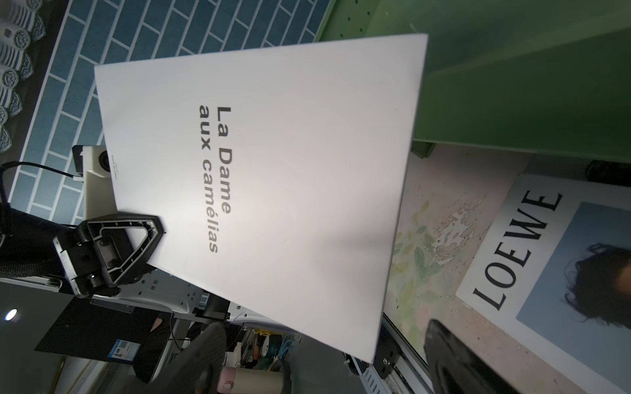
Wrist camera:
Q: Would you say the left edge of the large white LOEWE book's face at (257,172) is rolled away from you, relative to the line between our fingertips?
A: yes
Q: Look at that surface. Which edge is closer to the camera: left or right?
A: right
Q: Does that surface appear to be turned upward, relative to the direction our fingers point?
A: yes
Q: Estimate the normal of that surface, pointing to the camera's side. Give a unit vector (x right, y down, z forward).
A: x=-0.40, y=0.17, z=-0.90
